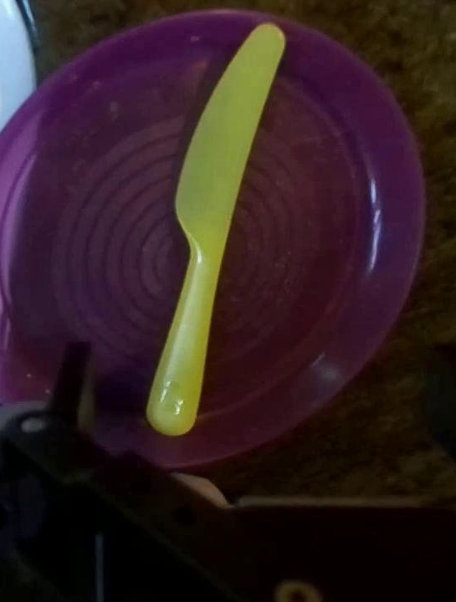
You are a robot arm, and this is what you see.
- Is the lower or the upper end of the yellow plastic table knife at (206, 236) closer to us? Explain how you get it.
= Ends: upper (246, 18); lower (169, 436)
Axis, lower to upper (right, down, forward): x=0.19, y=-0.92, z=-0.35
Result: upper
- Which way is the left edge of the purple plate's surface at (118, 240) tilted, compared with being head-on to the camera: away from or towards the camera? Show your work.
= Normal (right, down, forward): x=0.36, y=0.41, z=-0.84
Result: towards
